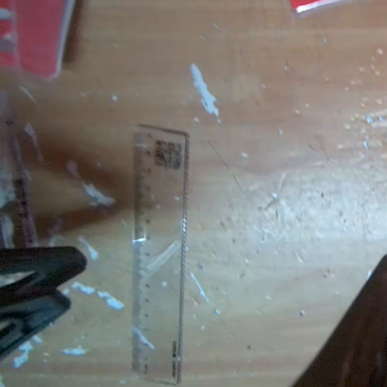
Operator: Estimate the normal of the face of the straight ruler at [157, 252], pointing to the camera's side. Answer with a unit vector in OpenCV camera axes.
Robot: [-0.59, 0.41, -0.70]
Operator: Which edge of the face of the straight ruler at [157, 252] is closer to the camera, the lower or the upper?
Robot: upper
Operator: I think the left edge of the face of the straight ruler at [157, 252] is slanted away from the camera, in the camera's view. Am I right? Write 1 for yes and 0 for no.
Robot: 1
